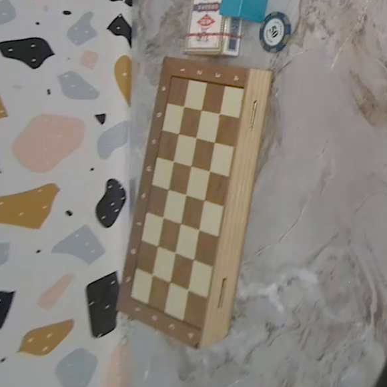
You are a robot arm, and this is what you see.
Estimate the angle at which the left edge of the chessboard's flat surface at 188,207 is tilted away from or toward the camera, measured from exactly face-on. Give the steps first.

Normal (right, down, forward): [-0.79, 0.06, -0.61]
Result: Away from the camera by 53°

